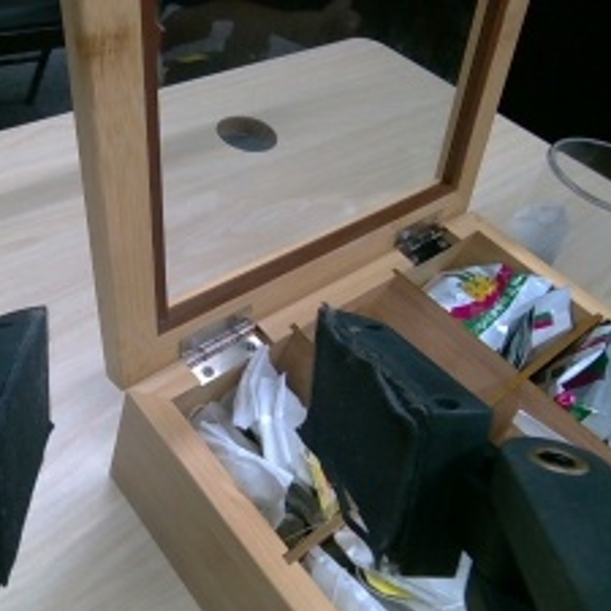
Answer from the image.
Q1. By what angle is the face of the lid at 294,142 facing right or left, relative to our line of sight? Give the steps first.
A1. Normal (right, down, forward): [0.74, 0.43, -0.52]
Result: 50° right

